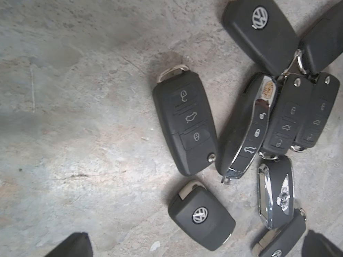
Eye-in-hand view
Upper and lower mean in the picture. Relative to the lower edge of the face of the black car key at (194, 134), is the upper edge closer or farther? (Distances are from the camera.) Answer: Closer
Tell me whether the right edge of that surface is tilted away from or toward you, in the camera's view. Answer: Away
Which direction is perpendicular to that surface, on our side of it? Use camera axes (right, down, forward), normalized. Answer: [0.38, 0.31, -0.87]
